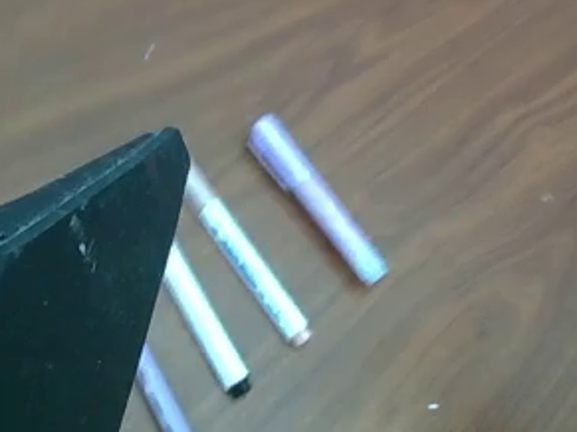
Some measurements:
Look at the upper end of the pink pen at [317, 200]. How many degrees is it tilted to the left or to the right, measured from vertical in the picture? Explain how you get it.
Ends: upper [254, 123]; lower [381, 278]
Result: left by 39 degrees

